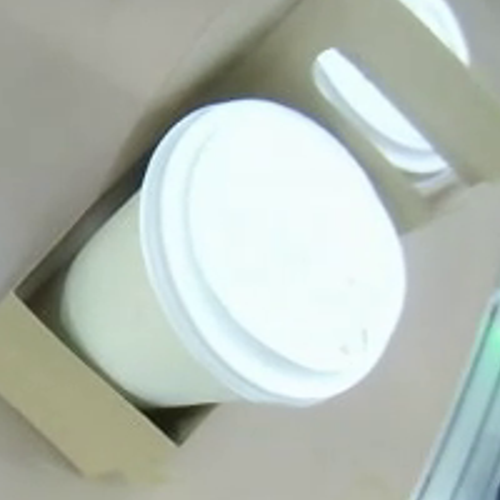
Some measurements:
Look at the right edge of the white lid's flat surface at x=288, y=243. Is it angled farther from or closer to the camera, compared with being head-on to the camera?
Farther
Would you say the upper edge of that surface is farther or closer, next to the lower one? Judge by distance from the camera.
Farther
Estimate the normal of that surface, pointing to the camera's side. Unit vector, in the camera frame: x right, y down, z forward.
x=0.51, y=-0.29, z=-0.81
